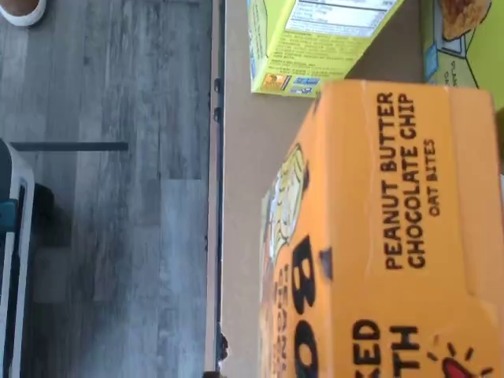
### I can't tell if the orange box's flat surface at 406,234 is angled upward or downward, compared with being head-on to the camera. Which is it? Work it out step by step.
Normal (right, down, forward): x=0.03, y=-0.26, z=-0.96
Result: up

